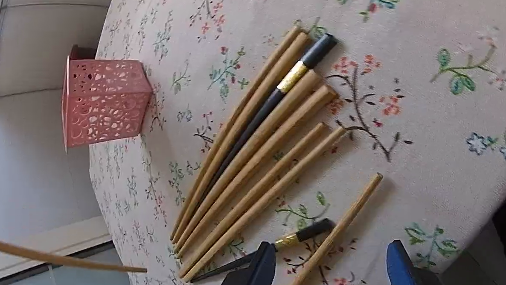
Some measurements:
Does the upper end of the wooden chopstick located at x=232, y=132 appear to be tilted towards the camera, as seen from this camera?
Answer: yes
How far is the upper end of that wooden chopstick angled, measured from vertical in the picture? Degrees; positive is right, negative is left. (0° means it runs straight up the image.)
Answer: 32
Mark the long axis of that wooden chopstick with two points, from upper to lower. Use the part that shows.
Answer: x=304, y=31 and x=174, y=241
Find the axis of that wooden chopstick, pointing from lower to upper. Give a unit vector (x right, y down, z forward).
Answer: [0.49, -0.69, -0.54]
